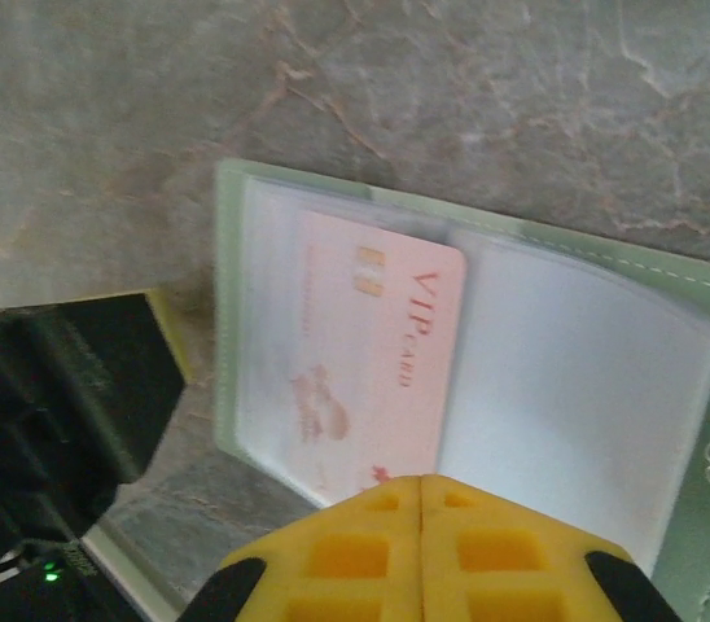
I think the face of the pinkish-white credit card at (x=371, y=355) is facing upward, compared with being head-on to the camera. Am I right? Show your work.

Normal (right, down, forward): (-0.67, 0.15, -0.73)
Result: nope

